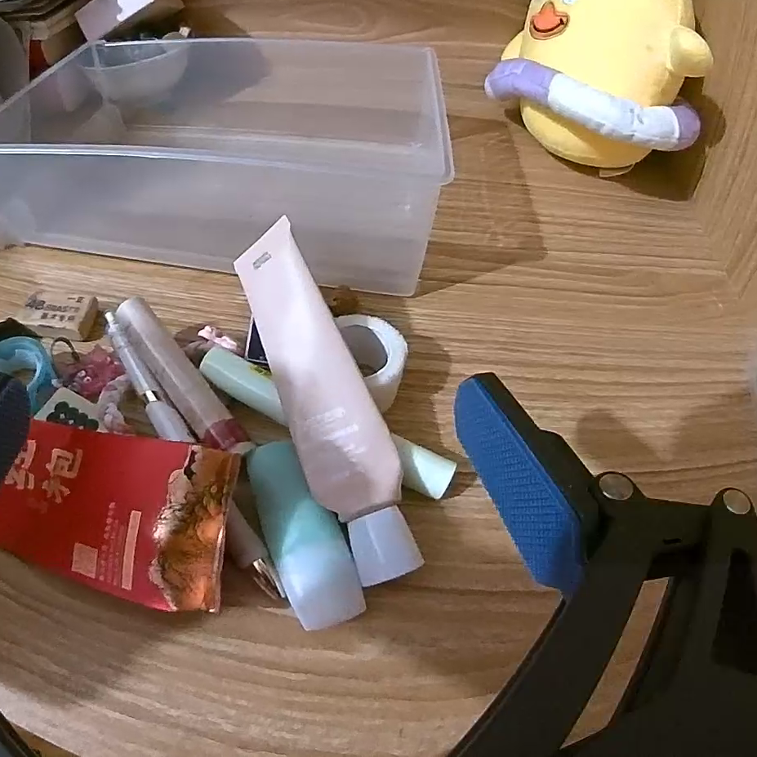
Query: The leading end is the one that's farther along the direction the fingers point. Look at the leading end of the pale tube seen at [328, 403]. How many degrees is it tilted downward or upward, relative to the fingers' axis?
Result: 37 degrees upward.
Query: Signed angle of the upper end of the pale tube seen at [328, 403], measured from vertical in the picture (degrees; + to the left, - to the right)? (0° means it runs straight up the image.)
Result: 22
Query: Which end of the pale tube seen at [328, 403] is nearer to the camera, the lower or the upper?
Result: The lower end.
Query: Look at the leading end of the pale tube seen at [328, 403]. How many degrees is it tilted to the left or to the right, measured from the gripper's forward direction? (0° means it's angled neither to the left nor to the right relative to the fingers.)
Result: 20 degrees to the left.
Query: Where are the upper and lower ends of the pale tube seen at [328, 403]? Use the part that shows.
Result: [256, 227] and [396, 577]
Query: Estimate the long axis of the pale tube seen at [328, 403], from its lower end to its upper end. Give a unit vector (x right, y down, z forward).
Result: [-0.40, -0.87, 0.27]
